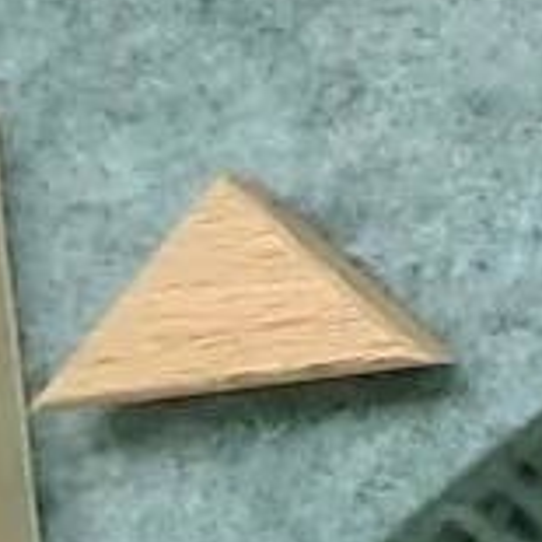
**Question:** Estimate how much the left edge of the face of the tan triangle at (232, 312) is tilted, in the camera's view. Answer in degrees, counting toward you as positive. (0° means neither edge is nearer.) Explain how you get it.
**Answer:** Normal (right, down, forward): [-0.48, -0.08, -0.87]
Result: -30

